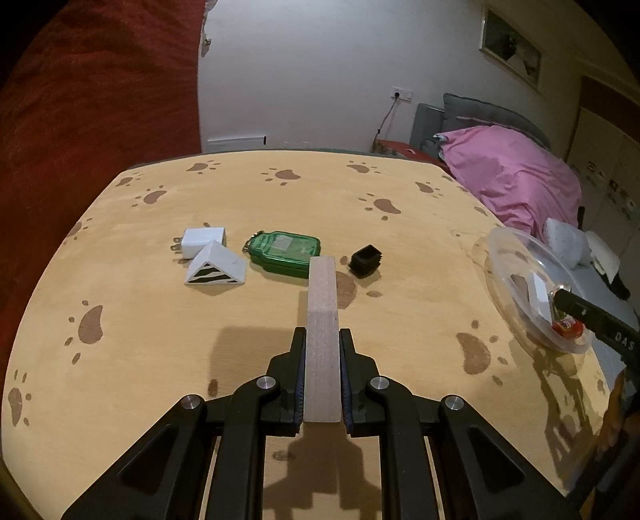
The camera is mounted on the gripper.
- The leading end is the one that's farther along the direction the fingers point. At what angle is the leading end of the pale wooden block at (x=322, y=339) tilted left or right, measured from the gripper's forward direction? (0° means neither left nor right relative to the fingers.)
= 0°
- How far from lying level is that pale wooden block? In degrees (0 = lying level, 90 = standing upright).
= 0°
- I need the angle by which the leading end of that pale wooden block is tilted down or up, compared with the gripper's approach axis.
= Up by 30°
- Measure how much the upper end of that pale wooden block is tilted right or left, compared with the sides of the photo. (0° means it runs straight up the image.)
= Left by 1°
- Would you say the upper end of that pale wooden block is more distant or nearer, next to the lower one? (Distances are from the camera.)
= More distant
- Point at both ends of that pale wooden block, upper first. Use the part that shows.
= (x=321, y=256) and (x=324, y=422)
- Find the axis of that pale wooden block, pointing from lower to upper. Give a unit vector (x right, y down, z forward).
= [-0.01, -0.68, 0.74]
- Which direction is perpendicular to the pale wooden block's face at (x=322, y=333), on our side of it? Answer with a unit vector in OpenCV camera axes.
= [-0.05, -0.74, -0.67]
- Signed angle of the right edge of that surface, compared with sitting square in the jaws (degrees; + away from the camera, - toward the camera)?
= -4
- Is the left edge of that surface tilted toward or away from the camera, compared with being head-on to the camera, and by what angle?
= Away by 3°
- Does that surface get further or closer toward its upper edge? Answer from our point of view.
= Further
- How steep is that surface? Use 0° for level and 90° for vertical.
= 9°
